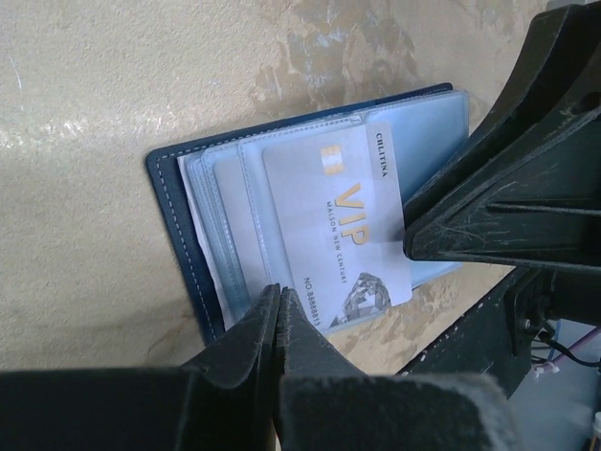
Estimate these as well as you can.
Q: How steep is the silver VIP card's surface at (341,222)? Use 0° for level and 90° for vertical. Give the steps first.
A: Normal (right, down, forward): [0.25, 0.23, -0.94]
Up: [0.63, 0.07, -0.77]
Result: 26 degrees
